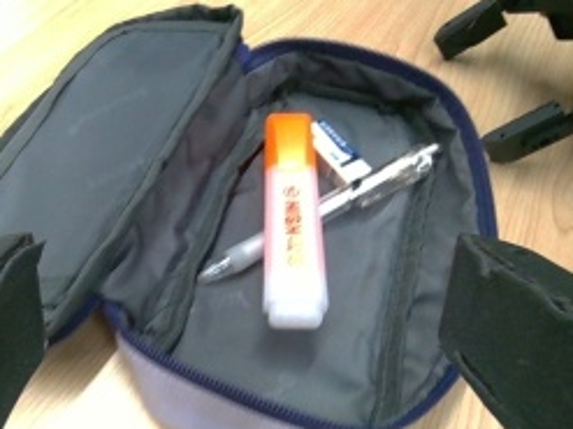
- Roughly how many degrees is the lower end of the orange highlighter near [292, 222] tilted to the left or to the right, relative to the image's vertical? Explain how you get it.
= Ends: lower [298, 328]; upper [286, 113]
Result: 3 degrees right
